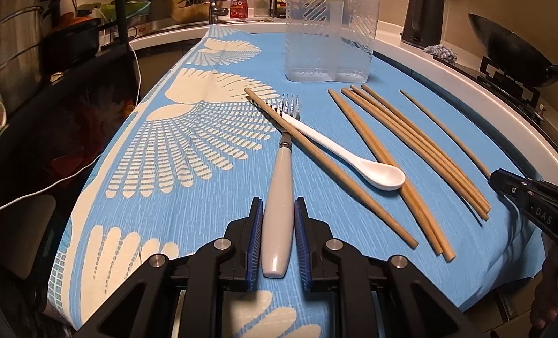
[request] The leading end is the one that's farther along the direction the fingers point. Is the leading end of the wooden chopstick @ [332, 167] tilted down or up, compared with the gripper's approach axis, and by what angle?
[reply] 24 degrees up.
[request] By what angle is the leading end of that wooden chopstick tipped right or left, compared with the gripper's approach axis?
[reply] 33 degrees left.
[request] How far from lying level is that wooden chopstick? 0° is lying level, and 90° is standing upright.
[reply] 0 degrees.
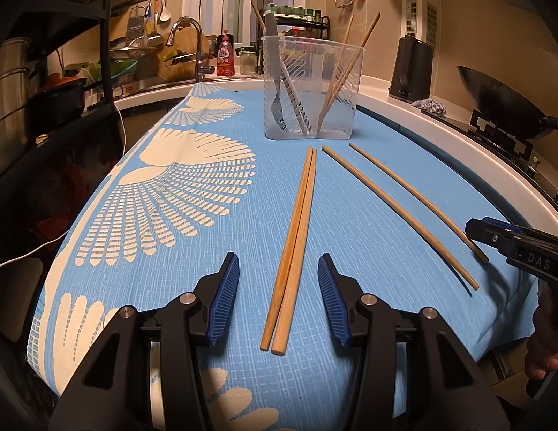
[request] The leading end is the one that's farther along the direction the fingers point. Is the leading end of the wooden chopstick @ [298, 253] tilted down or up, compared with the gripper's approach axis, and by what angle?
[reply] 21 degrees up.
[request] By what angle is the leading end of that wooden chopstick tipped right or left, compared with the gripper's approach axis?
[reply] 13 degrees right.
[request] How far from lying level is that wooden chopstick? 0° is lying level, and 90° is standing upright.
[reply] 0 degrees.
